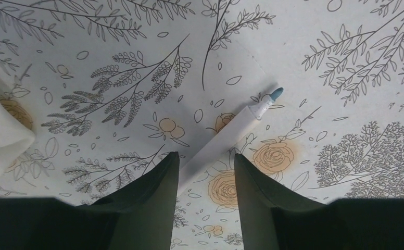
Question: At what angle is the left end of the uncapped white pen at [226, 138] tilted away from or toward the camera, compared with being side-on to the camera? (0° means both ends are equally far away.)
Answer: Away by 29°.

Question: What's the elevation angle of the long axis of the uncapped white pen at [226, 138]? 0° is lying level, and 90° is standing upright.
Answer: 2°.

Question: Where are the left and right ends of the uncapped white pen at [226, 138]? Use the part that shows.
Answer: [171, 188] and [282, 88]

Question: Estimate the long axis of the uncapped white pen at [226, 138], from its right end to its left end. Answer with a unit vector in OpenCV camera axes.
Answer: (-0.62, 0.63, 0.47)

